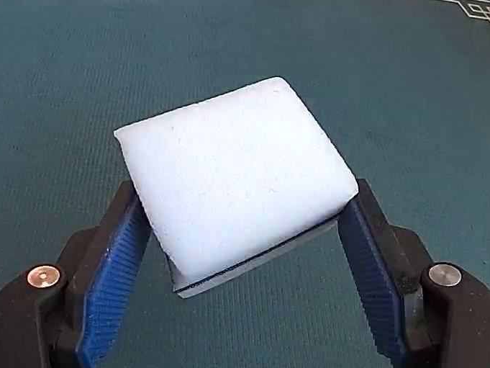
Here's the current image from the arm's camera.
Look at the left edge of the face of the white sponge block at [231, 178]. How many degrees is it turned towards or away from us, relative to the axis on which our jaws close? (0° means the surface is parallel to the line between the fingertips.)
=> 5 degrees towards.
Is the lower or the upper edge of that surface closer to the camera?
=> Lower.
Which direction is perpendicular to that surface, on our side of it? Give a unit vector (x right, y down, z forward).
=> [0.09, -0.46, -0.88]
